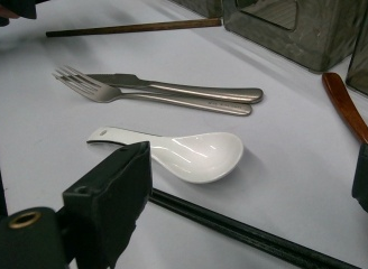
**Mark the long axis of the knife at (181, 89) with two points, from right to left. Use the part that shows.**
(262, 99) and (89, 77)

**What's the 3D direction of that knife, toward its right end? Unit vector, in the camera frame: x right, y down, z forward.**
(0.87, 0.17, -0.46)

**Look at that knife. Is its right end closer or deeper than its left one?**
closer

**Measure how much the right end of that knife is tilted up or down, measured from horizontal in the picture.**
7° down

